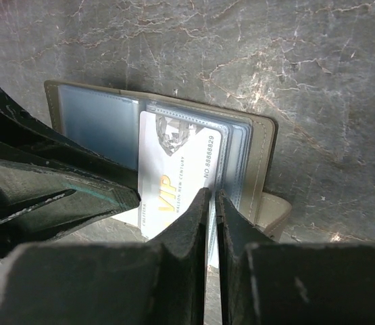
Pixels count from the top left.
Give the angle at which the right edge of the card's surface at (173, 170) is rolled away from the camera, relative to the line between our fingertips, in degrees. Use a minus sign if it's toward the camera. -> -27
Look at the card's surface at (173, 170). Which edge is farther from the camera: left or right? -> Left.
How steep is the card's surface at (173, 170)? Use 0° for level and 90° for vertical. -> 4°.
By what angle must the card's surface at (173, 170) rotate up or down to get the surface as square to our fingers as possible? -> Turn it 32° down.
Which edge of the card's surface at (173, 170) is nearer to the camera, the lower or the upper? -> Upper.
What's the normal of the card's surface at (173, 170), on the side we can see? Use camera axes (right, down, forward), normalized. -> x=-0.52, y=0.28, z=-0.80
